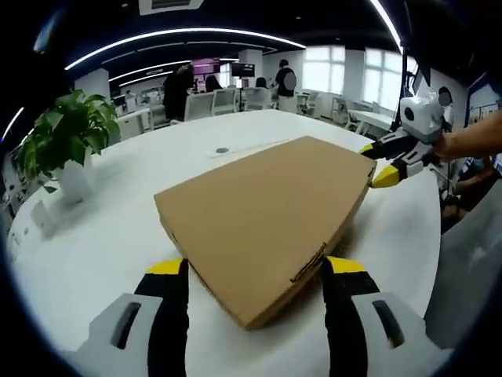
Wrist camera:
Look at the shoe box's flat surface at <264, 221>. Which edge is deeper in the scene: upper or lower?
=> Upper
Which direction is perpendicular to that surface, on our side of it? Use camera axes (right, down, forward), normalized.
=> [-0.01, -0.80, -0.60]
